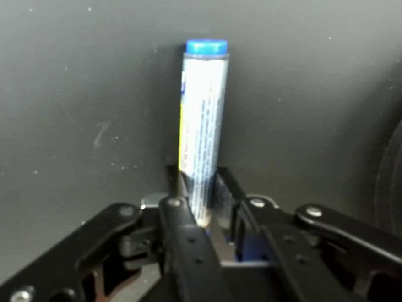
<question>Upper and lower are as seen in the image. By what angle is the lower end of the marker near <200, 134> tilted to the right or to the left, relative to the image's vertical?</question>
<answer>Left by 3 degrees.</answer>
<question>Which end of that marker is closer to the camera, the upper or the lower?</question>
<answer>Upper.</answer>
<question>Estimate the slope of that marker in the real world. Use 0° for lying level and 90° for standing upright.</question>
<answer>2 degrees.</answer>
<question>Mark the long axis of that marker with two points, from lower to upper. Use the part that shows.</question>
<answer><194, 226> and <205, 39></answer>
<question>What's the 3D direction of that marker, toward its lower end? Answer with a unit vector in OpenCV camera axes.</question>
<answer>(-0.06, 0.92, 0.38)</answer>
